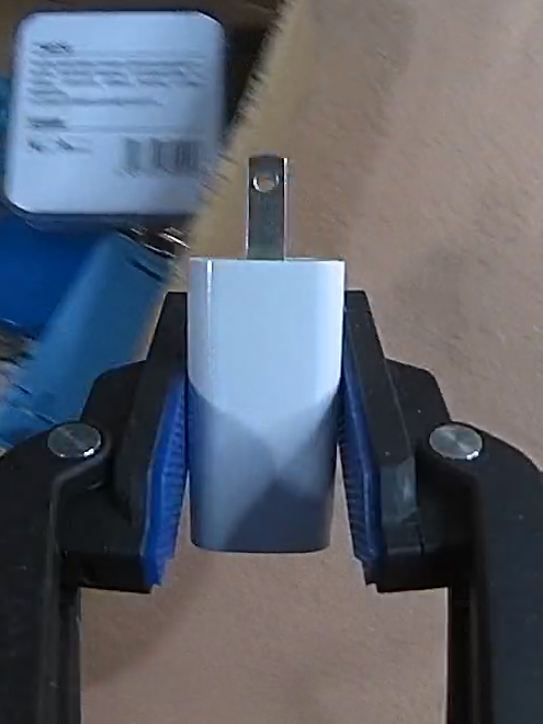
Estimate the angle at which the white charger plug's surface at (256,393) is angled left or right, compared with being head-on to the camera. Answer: left by 3 deg
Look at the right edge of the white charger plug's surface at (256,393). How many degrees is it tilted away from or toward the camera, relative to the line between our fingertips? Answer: toward the camera by 2 deg
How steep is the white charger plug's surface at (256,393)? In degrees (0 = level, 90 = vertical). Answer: 18 deg
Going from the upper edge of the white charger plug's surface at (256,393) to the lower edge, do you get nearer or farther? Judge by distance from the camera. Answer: farther
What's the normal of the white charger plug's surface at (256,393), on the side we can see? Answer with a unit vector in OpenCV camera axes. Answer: (-0.02, 0.15, -0.99)
